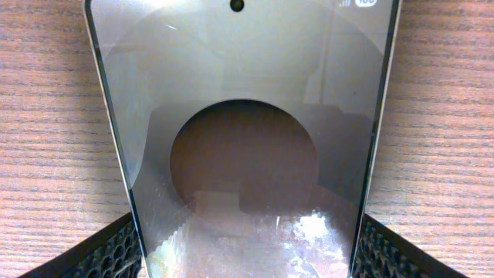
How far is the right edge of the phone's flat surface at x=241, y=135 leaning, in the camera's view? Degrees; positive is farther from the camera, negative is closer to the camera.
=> -3
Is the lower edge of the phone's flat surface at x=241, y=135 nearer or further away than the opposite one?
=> Further away.
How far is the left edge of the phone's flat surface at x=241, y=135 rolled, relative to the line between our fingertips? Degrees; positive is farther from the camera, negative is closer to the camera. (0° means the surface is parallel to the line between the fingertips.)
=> 1
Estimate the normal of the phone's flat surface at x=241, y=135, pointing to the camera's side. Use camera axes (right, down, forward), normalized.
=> x=-0.03, y=0.35, z=-0.94
